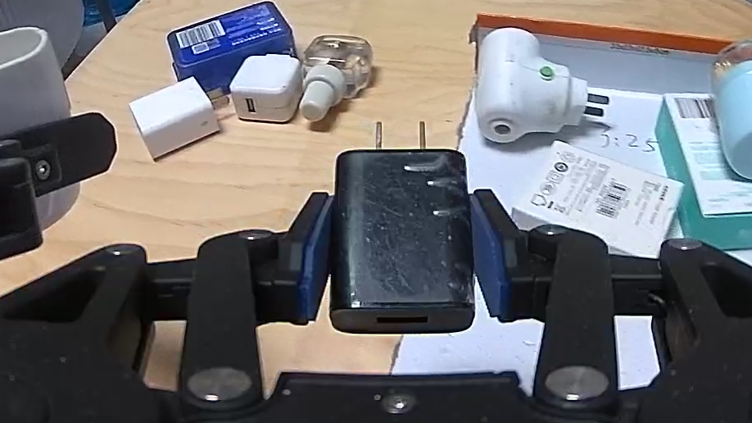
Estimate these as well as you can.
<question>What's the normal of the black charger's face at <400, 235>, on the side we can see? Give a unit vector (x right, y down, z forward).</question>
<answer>[-0.04, -0.50, -0.87]</answer>
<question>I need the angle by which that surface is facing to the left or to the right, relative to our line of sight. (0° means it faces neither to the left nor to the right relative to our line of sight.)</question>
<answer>to the left by 1 degree</answer>
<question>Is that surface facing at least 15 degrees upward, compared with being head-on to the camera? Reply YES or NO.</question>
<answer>YES</answer>
